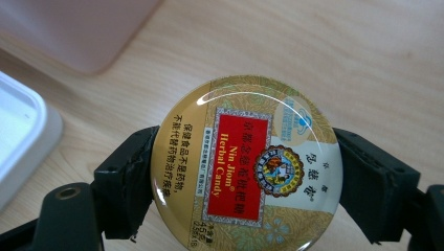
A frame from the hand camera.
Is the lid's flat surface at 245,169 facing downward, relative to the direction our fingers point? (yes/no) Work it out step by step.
Normal (right, down, forward): x=0.00, y=-0.15, z=-0.99
Fingers: x=-0.01, y=-0.30, z=0.96
Result: no
